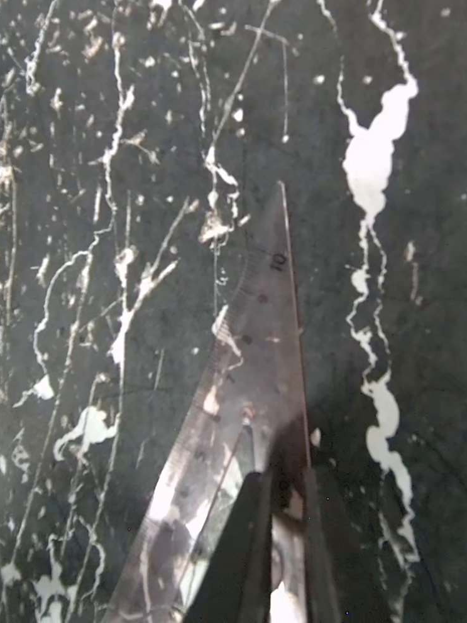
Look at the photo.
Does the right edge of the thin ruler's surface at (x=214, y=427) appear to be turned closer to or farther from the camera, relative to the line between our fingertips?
Closer
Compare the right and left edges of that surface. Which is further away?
Left
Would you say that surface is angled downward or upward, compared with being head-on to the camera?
Down
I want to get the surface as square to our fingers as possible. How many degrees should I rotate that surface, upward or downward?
Turn it 26° down
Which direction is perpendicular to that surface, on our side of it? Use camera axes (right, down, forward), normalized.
x=-0.40, y=0.12, z=-0.91
